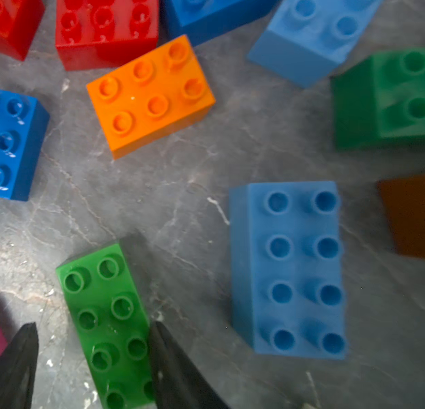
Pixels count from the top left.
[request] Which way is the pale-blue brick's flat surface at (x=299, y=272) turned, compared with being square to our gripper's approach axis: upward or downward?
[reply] Up
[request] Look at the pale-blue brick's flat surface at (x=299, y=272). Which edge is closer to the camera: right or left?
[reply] Left
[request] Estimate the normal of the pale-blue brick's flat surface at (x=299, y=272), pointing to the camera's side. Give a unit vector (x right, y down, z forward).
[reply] (0.26, -0.07, -0.96)
